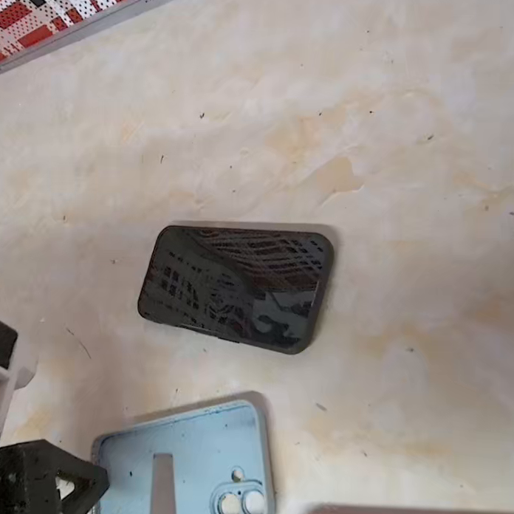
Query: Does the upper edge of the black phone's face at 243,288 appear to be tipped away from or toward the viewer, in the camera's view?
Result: away from the viewer
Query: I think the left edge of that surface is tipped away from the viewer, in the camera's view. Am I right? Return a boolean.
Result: true
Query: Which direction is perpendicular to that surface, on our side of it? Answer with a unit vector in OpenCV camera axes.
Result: (-0.51, -0.34, -0.79)
